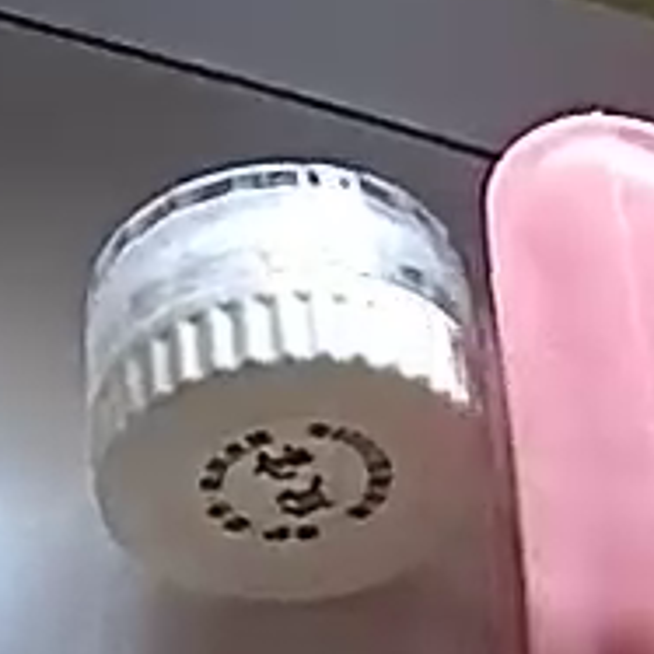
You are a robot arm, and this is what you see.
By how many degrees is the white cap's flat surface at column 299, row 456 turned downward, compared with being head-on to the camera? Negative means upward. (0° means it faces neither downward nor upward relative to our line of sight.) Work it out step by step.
Normal (right, down, forward): x=0.07, y=0.68, z=-0.73
Result: 47
